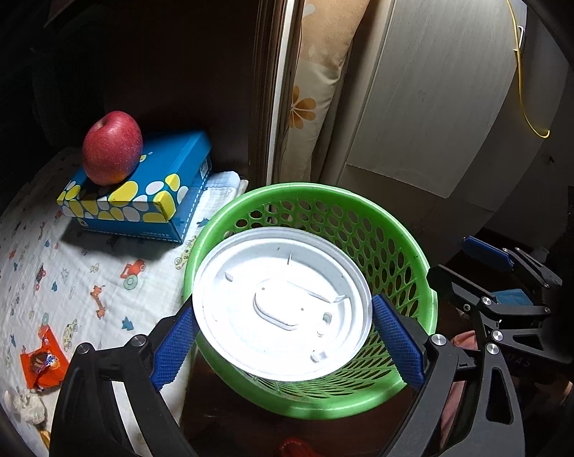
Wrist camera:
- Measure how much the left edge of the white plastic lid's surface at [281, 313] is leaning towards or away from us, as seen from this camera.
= 5° towards.
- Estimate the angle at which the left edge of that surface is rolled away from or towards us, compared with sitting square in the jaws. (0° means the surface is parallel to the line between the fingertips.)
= 5° towards.
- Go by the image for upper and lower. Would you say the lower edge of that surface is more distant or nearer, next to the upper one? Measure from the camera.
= Nearer.
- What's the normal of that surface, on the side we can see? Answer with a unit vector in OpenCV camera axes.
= (0.11, -0.61, -0.79)
